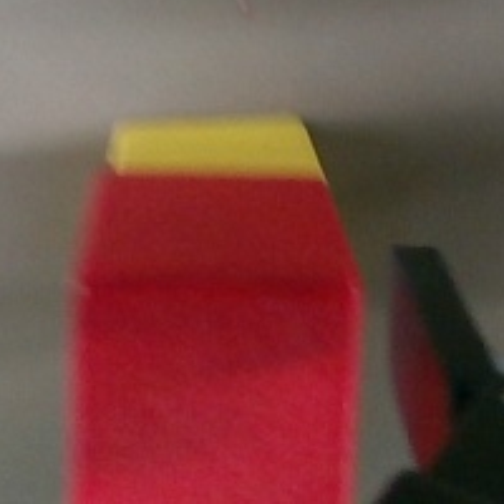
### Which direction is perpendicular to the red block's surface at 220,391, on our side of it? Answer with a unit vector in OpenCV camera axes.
[0.11, 0.42, -0.90]

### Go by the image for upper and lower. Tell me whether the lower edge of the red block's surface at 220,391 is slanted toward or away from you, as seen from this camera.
away from me

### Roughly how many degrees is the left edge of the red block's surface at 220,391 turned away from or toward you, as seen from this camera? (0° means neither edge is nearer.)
5 degrees toward me

